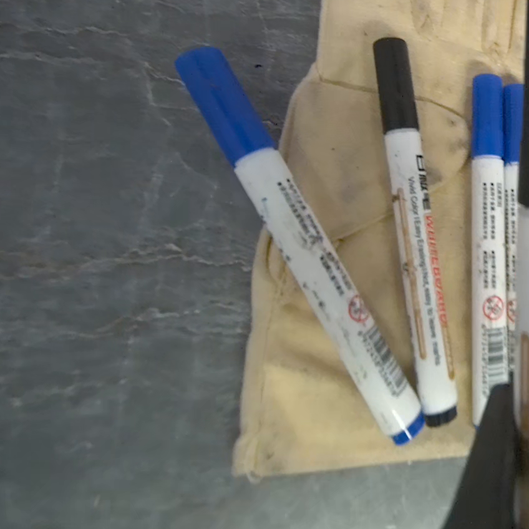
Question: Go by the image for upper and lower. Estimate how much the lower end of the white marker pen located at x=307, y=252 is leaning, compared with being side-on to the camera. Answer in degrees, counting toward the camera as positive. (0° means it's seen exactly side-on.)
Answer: -1

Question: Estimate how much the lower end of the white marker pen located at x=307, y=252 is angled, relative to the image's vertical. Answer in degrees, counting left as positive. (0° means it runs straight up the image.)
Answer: -30

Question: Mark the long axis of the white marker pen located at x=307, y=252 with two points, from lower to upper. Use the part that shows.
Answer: x=412, y=437 and x=192, y=49

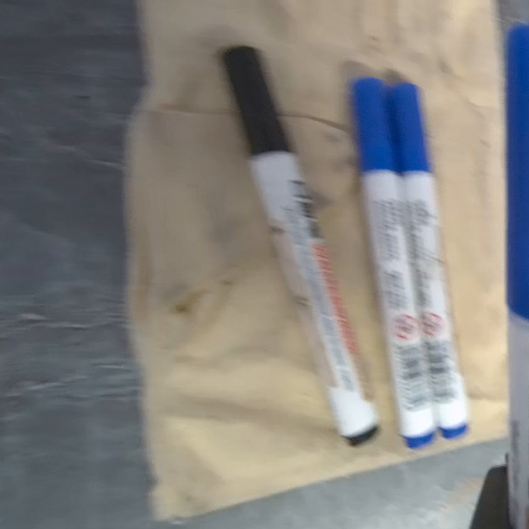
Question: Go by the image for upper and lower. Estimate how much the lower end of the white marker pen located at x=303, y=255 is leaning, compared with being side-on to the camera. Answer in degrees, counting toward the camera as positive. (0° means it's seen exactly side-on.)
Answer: 2

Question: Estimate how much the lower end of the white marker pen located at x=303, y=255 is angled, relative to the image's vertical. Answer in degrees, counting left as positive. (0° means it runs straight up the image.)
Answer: -18

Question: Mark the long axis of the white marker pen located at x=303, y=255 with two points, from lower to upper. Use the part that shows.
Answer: x=363, y=442 and x=237, y=46

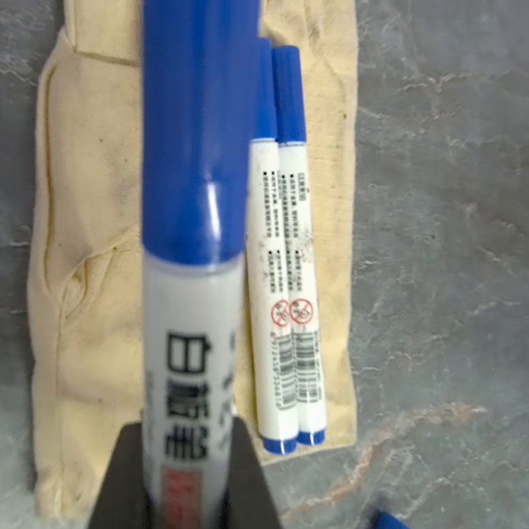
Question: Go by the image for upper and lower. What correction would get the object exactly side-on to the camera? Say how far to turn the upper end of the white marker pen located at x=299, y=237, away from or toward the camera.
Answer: Turn it away from the camera by 5 deg

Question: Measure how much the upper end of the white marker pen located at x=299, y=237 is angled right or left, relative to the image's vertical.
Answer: Left by 4 deg

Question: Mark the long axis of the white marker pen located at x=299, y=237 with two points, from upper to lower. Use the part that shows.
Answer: x=285, y=46 and x=314, y=445

